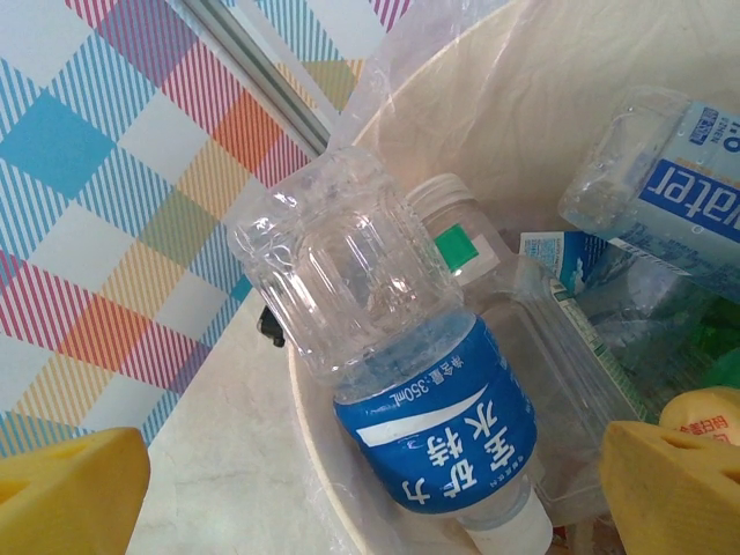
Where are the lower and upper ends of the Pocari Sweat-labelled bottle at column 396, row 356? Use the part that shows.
column 541, row 554 and column 272, row 187
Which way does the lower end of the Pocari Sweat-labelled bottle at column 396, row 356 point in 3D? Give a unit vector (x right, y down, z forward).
x=0.59, y=0.79, z=-0.18
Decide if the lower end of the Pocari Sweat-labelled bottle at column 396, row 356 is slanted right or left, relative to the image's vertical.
Right
